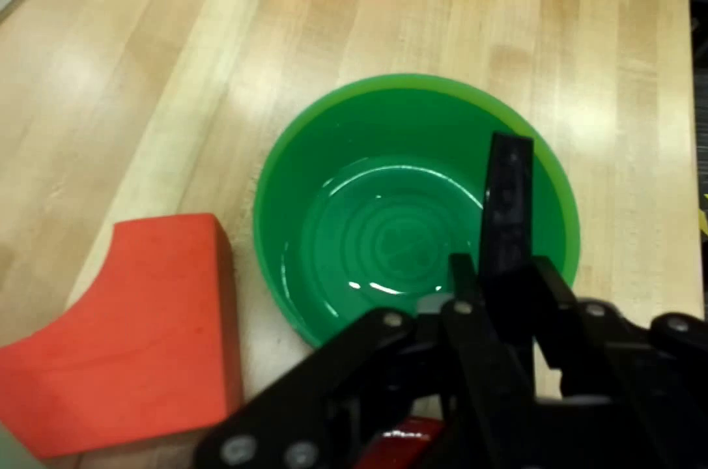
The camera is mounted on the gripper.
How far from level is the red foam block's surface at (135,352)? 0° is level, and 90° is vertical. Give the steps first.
Normal (right, down, forward): (0.03, -0.31, -0.95)
Up: (0.03, -0.34, -0.94)
Result: 2 degrees
